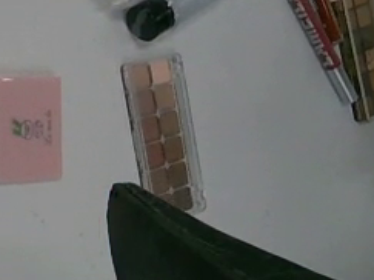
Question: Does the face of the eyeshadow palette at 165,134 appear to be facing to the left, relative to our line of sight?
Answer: no

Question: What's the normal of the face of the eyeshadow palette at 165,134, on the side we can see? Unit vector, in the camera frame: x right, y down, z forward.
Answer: [0.71, 0.03, -0.71]

